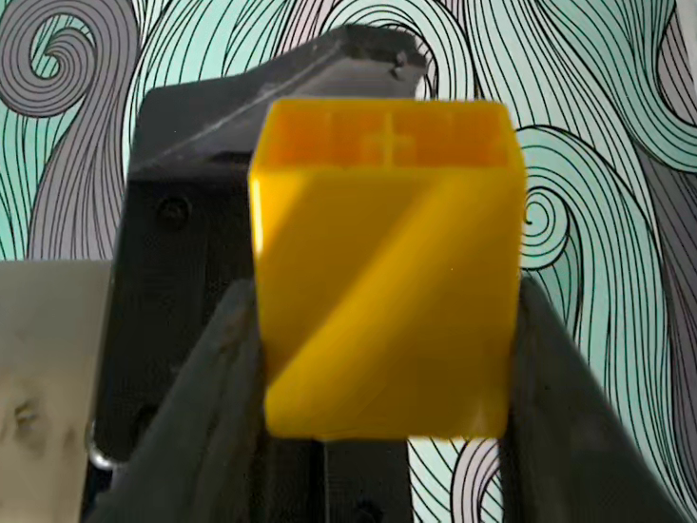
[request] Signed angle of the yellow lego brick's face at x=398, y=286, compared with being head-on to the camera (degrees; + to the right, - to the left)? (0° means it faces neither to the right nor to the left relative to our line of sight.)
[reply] -2
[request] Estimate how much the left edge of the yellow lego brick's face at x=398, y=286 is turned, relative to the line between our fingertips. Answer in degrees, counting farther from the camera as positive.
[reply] 4
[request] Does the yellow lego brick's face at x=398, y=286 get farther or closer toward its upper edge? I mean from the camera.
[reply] closer
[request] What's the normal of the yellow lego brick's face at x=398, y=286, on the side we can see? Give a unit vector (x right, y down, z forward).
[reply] x=-0.10, y=0.57, z=-0.82
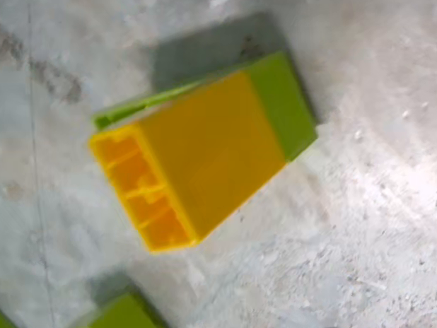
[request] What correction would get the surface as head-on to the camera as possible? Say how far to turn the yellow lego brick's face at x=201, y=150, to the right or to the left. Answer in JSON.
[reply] {"turn": "left", "degrees": 35}
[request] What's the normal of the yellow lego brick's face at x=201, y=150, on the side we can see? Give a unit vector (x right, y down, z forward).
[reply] x=0.58, y=-0.15, z=-0.80
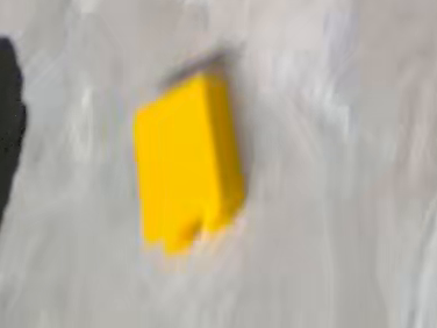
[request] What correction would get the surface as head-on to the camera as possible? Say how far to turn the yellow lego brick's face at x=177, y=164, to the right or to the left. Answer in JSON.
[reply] {"turn": "right", "degrees": 36}
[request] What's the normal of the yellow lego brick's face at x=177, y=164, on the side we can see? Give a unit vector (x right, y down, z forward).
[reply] x=-0.55, y=-0.04, z=-0.83
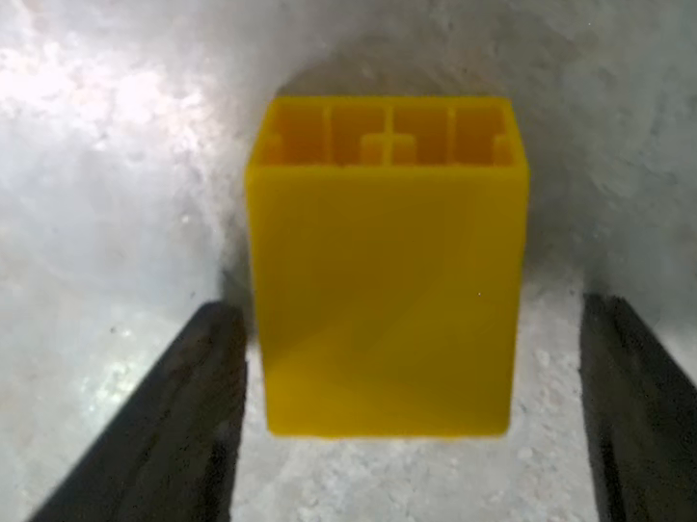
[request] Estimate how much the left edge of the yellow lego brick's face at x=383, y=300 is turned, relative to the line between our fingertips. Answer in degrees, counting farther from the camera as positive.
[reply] 0
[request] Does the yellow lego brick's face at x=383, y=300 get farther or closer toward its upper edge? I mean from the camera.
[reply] closer
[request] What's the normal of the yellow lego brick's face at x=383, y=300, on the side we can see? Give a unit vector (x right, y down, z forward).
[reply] x=-0.07, y=0.65, z=-0.75
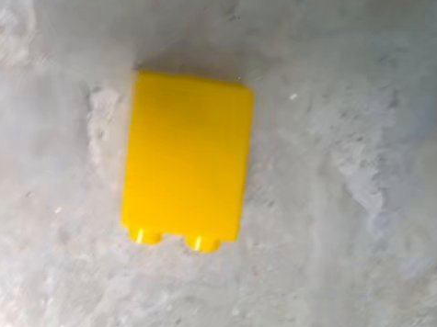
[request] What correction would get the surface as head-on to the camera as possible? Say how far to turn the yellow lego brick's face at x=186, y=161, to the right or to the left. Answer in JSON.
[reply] {"turn": "left", "degrees": 12}
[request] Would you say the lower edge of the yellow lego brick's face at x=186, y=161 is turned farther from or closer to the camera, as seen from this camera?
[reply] farther
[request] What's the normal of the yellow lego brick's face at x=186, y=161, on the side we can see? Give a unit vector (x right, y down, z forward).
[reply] x=0.24, y=0.23, z=-0.94
